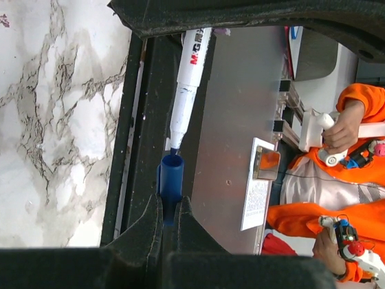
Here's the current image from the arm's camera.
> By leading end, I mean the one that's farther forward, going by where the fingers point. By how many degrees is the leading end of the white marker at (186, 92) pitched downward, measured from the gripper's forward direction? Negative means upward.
-62
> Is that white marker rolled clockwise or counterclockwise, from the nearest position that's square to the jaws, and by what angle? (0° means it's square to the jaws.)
CW by 14 degrees.
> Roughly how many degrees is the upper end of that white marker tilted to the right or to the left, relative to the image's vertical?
Right by 12 degrees.
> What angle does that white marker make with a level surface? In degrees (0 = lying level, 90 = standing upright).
15 degrees.
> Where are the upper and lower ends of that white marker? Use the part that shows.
(201, 25) and (173, 153)
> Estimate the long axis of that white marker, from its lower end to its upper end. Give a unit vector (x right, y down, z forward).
x=0.23, y=-0.93, z=-0.28
